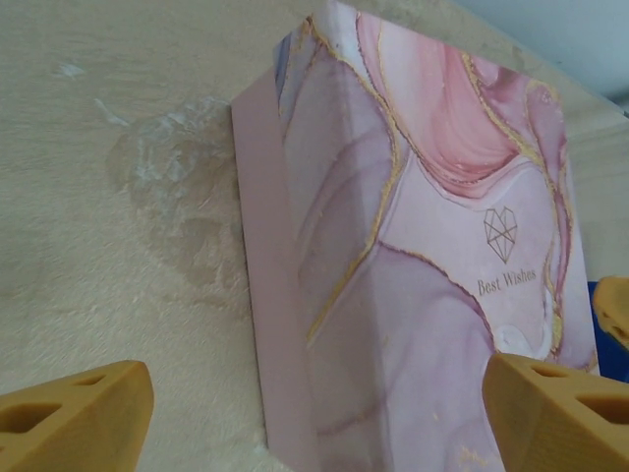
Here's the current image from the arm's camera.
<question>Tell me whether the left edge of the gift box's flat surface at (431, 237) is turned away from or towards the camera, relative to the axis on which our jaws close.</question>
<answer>towards</answer>
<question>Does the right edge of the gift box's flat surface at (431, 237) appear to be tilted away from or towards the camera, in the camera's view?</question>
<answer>away</answer>
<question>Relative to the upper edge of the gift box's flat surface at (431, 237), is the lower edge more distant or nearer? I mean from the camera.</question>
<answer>nearer</answer>
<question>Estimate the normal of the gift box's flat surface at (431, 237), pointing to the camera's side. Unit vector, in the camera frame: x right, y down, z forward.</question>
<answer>[0.60, -0.09, -0.79]</answer>
